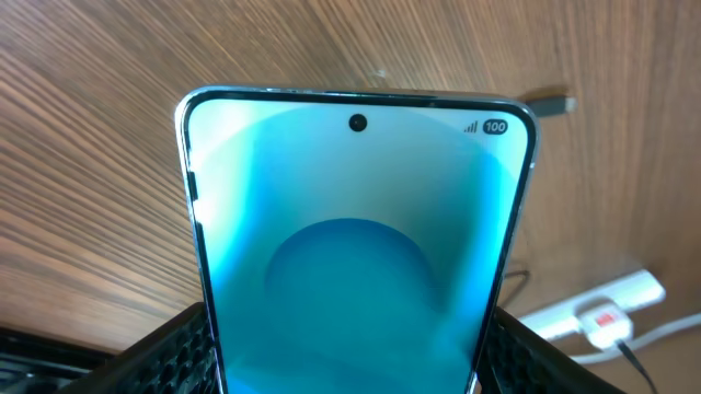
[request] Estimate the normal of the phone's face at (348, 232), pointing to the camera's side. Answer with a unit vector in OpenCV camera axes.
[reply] x=-0.03, y=0.38, z=-0.92
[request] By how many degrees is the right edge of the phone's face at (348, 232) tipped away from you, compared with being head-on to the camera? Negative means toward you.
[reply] -2
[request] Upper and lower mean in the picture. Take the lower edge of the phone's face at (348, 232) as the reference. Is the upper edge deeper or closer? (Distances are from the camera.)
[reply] Closer
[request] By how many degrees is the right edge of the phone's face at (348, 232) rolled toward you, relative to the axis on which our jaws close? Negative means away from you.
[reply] 2
